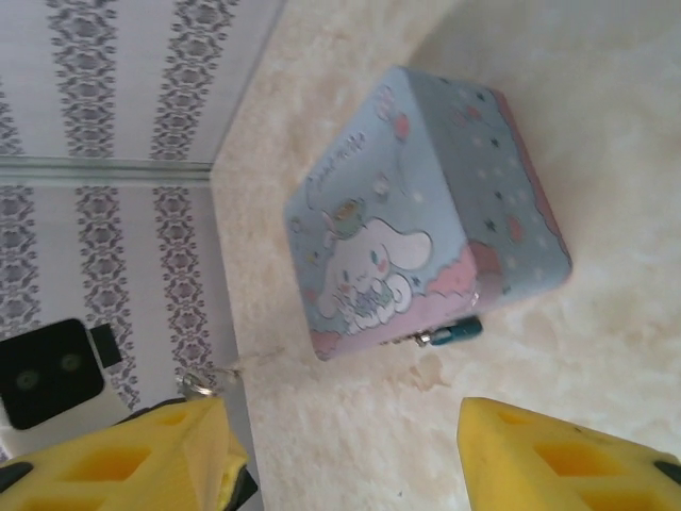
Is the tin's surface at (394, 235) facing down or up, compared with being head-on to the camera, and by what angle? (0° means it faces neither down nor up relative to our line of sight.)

Down by 6°

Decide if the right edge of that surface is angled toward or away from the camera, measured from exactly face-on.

Toward

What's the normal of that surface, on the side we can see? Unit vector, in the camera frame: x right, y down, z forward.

(-0.85, 0.09, -0.51)

